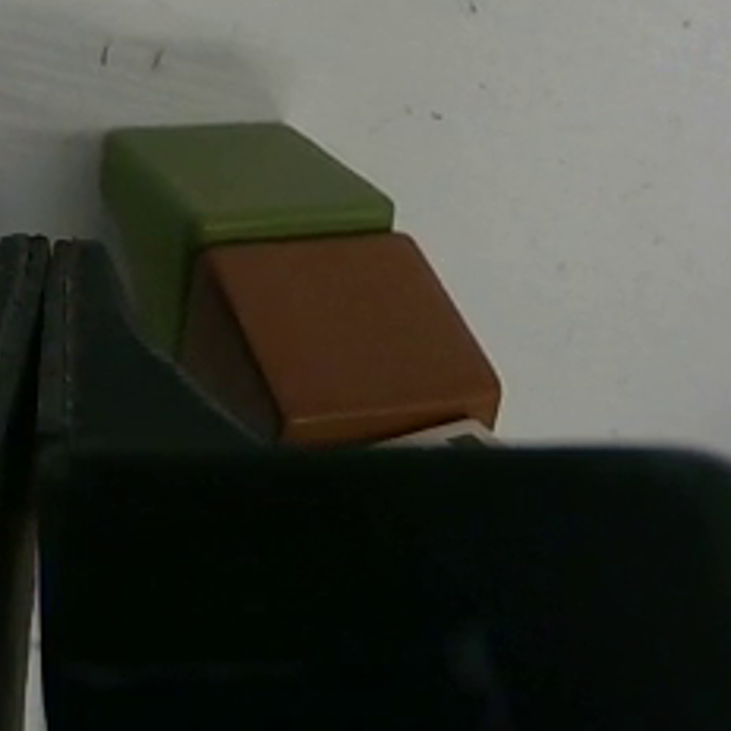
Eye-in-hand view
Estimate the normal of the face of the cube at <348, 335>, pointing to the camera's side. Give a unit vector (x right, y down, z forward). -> [0.32, -0.60, -0.73]
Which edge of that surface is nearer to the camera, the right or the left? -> Left.
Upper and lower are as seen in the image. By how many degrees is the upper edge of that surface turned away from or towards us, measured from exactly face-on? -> 41° away.
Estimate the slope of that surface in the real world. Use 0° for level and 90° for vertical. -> 69°.
